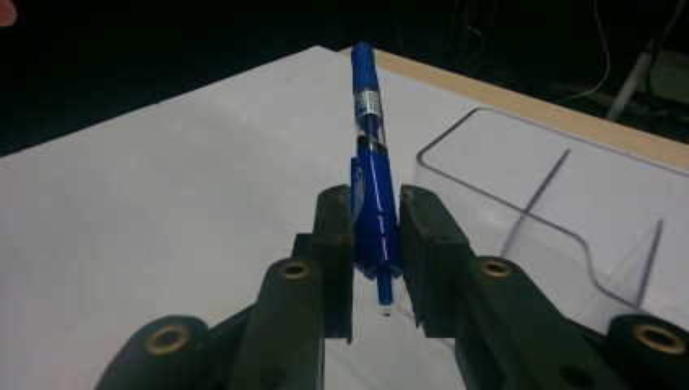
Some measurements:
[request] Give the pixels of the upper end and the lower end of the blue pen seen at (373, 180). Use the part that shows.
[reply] (363, 42) and (382, 314)
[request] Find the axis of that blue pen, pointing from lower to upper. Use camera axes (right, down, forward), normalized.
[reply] [-0.01, -0.81, 0.59]
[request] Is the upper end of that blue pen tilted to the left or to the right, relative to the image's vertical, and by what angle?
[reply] To the left by 4°
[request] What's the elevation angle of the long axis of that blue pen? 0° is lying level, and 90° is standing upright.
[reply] 12°
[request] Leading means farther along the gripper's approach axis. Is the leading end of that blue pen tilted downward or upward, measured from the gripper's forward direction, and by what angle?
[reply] Upward by 36°
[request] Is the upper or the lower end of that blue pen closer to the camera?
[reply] The lower end
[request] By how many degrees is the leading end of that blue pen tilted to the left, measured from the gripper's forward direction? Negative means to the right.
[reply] 0
